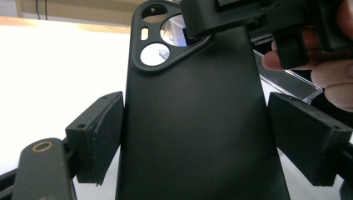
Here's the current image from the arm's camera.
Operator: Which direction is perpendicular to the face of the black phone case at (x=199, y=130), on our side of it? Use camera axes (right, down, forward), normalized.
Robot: x=-0.05, y=-0.31, z=-0.95
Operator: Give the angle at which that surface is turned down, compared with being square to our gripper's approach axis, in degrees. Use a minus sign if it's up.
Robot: -36
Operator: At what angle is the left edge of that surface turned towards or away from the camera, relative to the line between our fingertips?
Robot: Away from the camera by 3°.
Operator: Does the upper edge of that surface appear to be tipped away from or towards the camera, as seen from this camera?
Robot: Away from the camera.
